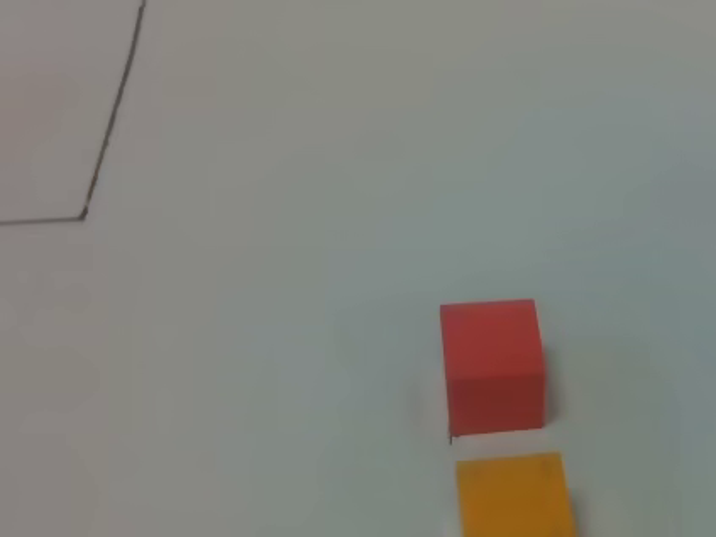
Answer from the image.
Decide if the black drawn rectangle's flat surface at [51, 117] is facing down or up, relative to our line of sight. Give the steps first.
Normal (right, down, forward): x=-0.08, y=-0.72, z=-0.69
Result: Up
